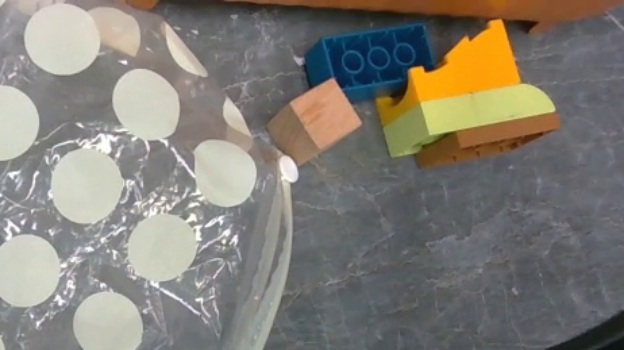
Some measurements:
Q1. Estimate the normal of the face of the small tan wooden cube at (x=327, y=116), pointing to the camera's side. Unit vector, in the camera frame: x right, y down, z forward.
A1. (0.47, -0.26, -0.84)

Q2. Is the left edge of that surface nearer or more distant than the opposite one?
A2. Nearer.

